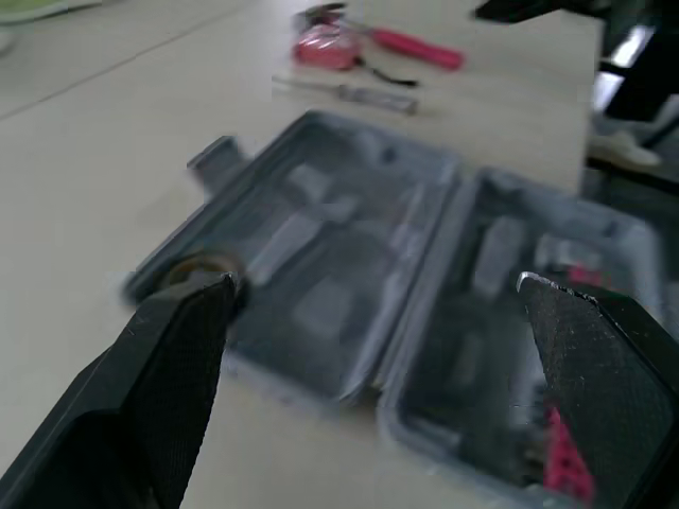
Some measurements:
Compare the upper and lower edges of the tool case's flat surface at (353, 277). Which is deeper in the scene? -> Upper
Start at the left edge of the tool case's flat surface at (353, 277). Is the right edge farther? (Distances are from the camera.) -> Yes
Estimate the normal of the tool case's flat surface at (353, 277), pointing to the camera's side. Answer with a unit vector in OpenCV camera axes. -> (0.09, -0.66, -0.75)
